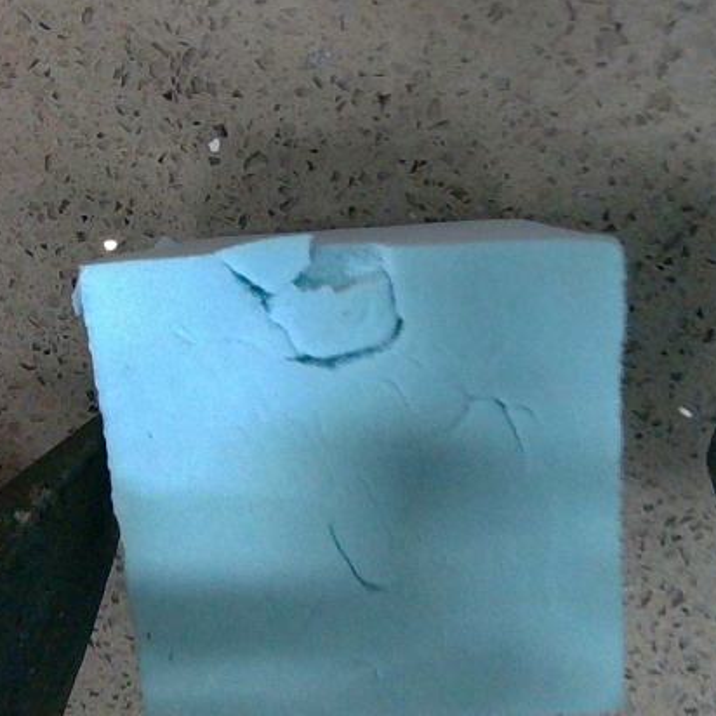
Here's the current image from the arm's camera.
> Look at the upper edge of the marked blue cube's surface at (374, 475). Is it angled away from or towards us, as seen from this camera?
towards us
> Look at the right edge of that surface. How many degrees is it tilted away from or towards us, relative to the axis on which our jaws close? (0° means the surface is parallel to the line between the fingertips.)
1° towards us
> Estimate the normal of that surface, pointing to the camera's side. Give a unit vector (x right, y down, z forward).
[0.01, 0.20, -0.98]
